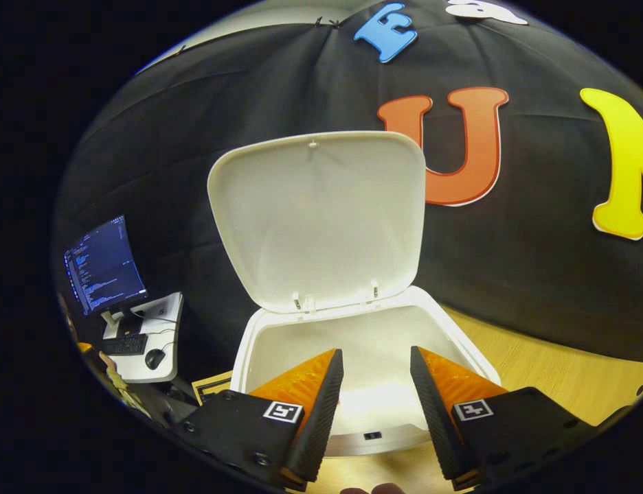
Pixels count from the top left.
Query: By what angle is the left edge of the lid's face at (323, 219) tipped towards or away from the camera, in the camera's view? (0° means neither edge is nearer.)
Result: towards the camera by 4 degrees
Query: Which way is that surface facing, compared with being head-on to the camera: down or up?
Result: down
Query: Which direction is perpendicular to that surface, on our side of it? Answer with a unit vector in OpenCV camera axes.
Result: (0.07, 0.46, -0.88)
